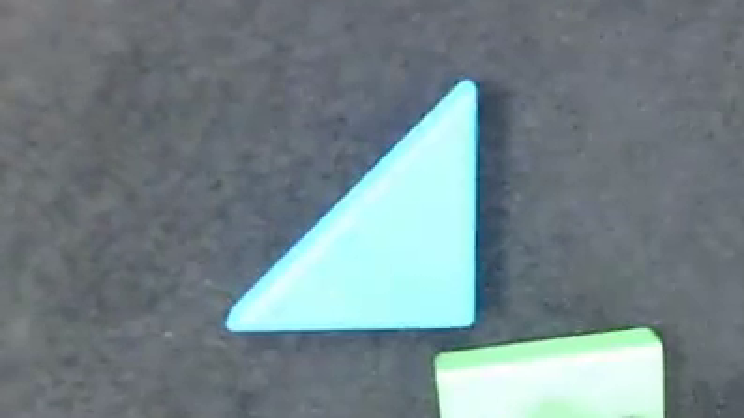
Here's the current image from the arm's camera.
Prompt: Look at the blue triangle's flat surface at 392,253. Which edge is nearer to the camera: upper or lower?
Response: Upper.

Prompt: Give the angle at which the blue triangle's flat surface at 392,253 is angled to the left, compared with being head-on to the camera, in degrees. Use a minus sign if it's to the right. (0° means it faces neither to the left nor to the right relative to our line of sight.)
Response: 0

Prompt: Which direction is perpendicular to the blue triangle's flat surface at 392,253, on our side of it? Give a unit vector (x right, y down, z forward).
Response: (-0.02, 0.22, -0.97)

